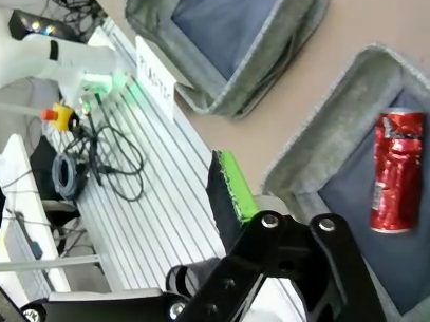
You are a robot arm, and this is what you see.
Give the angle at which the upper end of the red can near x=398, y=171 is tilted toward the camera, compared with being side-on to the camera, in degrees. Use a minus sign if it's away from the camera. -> -1
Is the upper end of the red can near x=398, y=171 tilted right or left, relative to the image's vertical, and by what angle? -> 4° right
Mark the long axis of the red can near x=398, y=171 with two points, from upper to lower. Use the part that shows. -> x=399, y=108 and x=391, y=233
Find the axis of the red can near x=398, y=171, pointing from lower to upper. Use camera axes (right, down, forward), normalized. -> [0.09, -1.00, 0.02]
